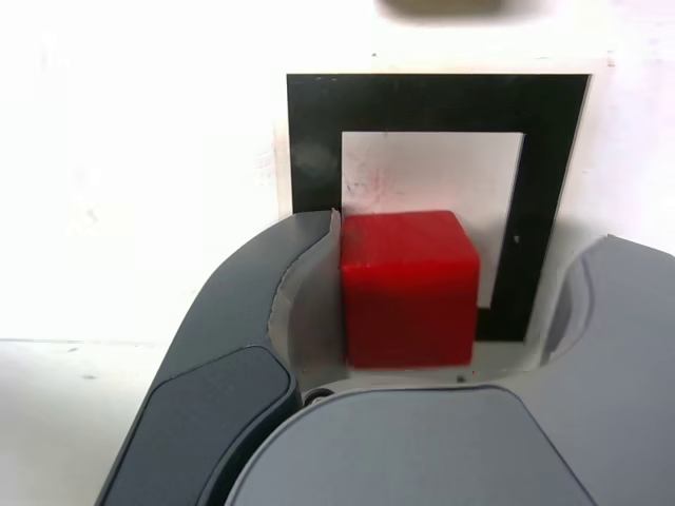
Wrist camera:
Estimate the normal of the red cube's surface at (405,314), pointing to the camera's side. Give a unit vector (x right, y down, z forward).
[-0.01, 0.39, -0.92]
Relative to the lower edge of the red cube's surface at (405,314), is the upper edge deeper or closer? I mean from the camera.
closer
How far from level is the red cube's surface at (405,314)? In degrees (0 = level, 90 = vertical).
3°
